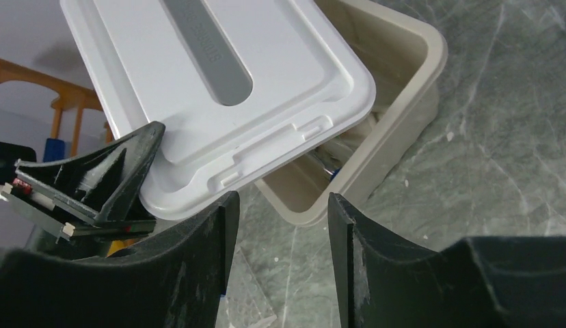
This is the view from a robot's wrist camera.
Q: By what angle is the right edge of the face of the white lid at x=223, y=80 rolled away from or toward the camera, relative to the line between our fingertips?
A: 3° toward the camera
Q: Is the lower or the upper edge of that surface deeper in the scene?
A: The upper edge
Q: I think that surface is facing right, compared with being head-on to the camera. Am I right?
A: No
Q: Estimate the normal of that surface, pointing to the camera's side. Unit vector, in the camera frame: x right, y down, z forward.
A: (-0.11, -0.29, -0.95)
